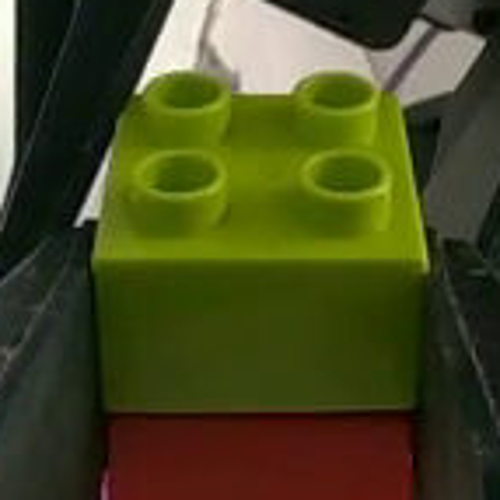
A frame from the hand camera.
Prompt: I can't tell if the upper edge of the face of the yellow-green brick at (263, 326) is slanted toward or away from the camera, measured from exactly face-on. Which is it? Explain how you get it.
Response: Normal (right, down, forward): [-0.02, 0.50, -0.86]
Result: Toward the camera

